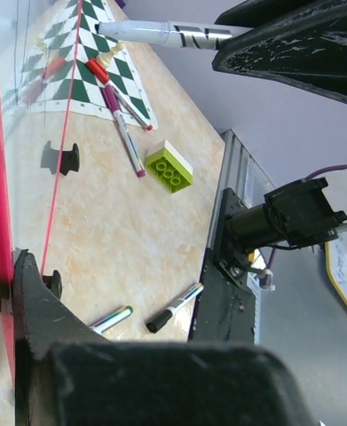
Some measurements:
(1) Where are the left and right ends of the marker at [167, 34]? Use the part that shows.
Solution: [94, 28] and [248, 41]
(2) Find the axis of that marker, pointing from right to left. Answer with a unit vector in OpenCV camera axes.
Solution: x=-0.93, y=-0.10, z=-0.35
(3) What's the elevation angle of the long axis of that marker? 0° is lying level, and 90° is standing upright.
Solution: 35°
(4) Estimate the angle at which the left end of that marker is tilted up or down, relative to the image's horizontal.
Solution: 5° up
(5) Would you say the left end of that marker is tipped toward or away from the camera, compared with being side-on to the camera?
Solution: Toward the camera
